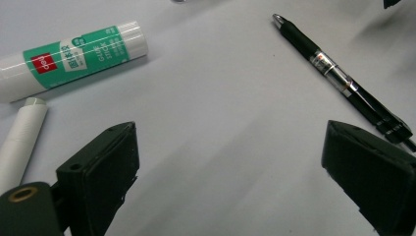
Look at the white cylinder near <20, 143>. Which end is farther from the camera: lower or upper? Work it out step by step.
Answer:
Ends: lower <2, 194>; upper <35, 98>
Axis, upper to lower (right, down, forward): x=0.07, y=0.90, z=-0.44
Result: The upper end
